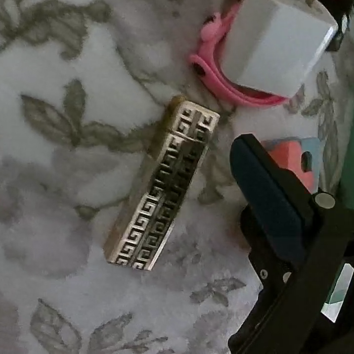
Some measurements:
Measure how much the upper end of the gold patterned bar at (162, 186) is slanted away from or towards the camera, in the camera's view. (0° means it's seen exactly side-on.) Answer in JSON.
{"direction": "towards", "degrees": 7}
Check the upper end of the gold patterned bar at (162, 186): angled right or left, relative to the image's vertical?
Right.
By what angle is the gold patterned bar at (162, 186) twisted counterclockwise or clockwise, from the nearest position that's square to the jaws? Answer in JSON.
{"direction": "clockwise", "degrees": 25}
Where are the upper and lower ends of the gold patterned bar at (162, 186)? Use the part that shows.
(196, 100) and (122, 268)
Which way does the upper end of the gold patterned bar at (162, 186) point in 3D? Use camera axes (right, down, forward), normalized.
[0.37, -0.93, -0.07]
